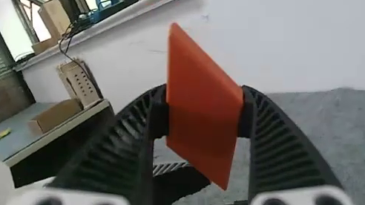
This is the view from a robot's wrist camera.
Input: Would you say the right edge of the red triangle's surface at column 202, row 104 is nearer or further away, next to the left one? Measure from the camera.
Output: nearer
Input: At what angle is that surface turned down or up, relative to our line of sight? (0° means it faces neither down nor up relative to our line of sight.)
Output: 35 degrees down
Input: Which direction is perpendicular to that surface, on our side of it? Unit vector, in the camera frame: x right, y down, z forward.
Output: [-0.21, 0.55, -0.81]
